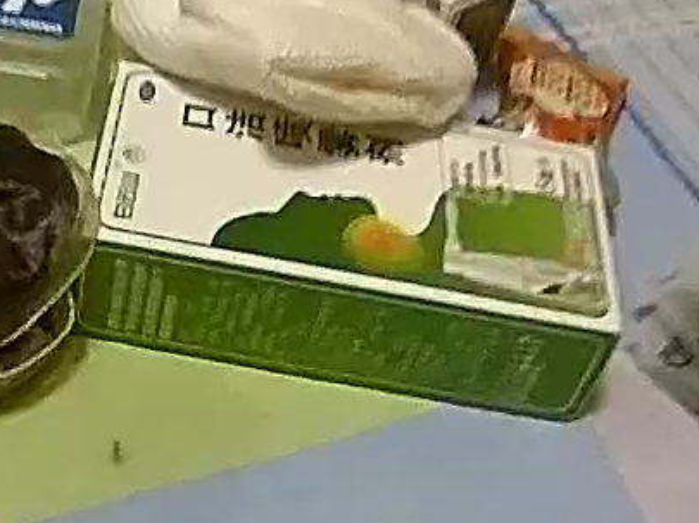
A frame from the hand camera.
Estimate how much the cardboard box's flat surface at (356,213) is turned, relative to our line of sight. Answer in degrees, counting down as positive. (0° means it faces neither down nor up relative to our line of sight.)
-43
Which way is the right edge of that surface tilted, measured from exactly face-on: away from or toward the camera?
Away.
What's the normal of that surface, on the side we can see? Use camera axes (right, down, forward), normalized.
(0.23, -0.63, -0.74)
